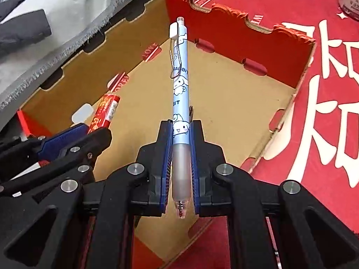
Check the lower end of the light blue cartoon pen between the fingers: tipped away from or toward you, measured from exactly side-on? Toward me
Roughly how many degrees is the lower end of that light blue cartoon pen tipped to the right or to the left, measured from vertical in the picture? 1° to the right
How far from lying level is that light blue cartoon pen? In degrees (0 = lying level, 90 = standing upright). 9°
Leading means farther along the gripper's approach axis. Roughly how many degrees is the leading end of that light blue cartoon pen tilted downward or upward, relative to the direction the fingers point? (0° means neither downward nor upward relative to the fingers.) 43° upward
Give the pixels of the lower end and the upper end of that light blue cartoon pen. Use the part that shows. (182, 218) and (179, 17)
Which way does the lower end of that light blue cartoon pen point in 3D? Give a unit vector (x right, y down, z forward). (0.01, 0.96, -0.27)
